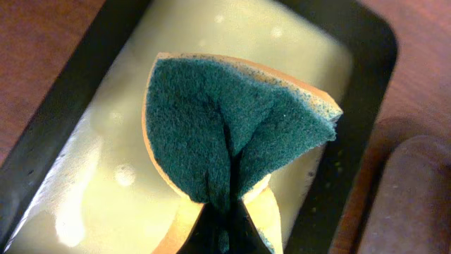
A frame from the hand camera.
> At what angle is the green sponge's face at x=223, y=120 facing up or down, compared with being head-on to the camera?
3 degrees up
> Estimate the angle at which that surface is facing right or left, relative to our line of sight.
3 degrees left
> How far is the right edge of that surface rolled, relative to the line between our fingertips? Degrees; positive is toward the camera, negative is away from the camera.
2
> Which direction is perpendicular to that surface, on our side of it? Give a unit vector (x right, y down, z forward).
[-0.03, -0.02, -1.00]
